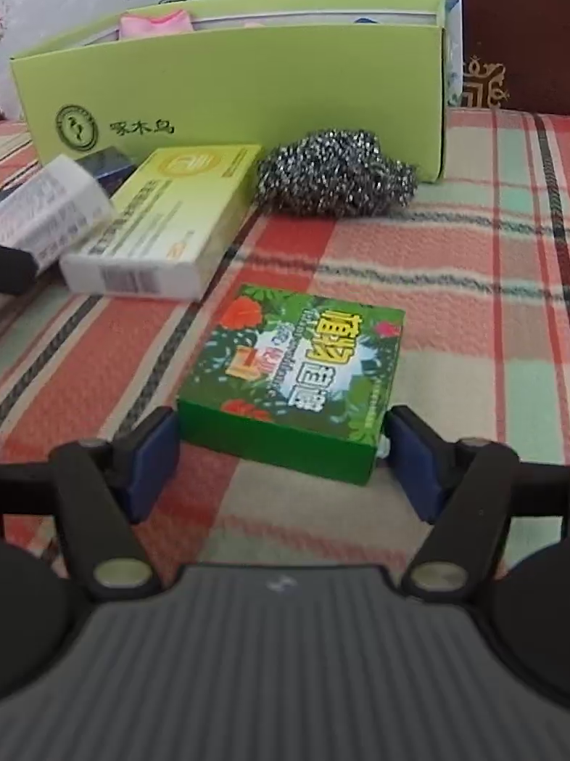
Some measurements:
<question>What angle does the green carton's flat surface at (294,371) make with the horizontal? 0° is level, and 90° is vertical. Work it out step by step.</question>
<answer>Normal (right, down, forward): [-0.03, -0.64, -0.77]
Up: [-0.09, -0.67, -0.74]
Result: 4°</answer>
